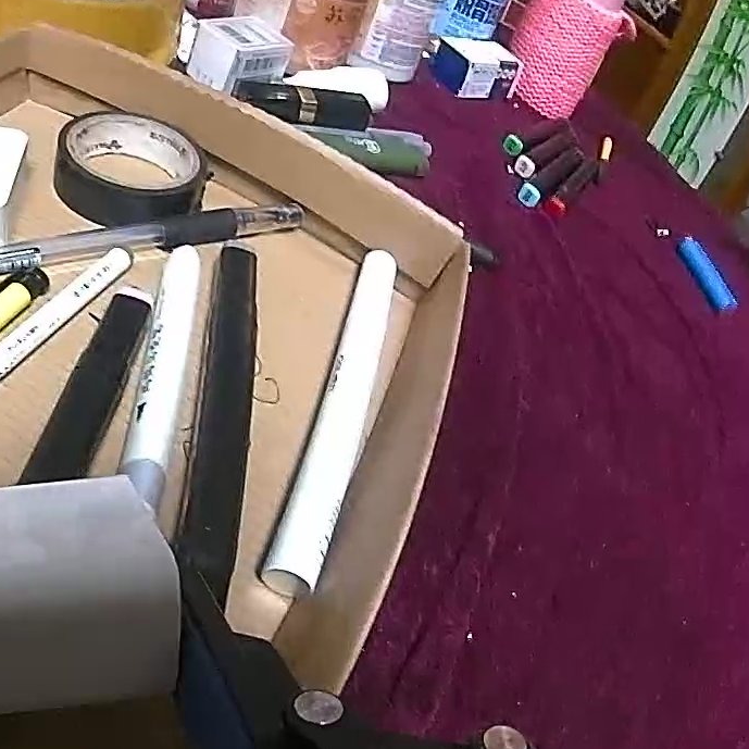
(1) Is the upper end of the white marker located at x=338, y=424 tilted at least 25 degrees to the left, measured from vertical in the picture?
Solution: no
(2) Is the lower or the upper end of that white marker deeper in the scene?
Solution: upper
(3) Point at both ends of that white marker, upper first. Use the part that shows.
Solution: x=381, y=251 and x=280, y=593
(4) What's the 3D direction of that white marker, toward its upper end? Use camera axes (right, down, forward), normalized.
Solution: x=0.17, y=-0.67, z=0.72
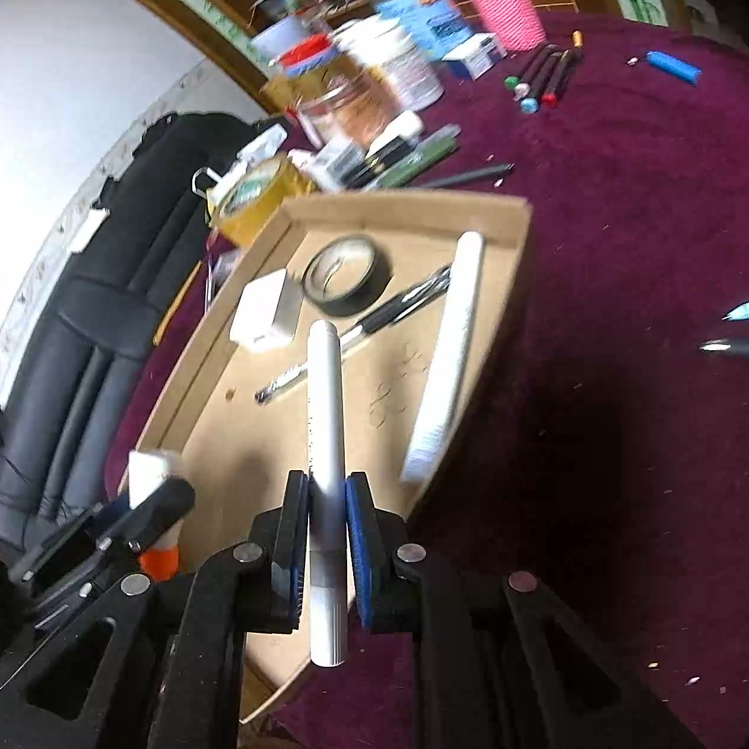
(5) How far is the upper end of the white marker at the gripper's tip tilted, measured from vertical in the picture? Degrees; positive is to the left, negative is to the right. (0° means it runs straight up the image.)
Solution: 1
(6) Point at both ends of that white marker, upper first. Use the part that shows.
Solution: x=323, y=320 and x=330, y=667
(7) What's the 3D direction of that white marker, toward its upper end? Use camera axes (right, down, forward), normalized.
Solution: x=-0.07, y=-0.93, z=0.37
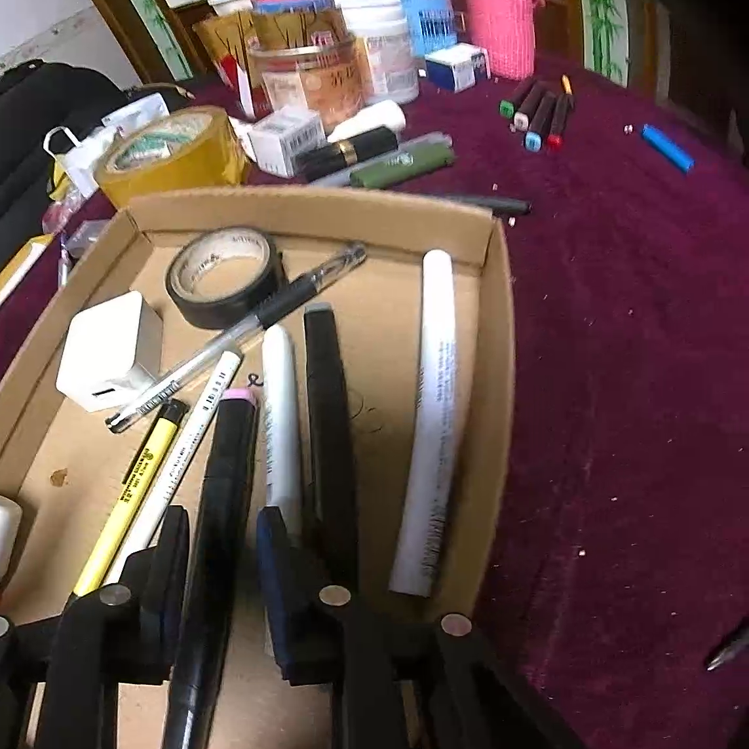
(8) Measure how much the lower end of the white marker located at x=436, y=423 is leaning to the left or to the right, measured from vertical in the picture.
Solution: left by 5 degrees
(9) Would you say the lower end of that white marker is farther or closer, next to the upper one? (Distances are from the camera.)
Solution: closer
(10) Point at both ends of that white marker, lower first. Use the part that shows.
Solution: x=409, y=594 and x=436, y=249
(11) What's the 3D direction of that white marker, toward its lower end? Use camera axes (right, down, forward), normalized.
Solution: x=-0.12, y=0.86, z=-0.50
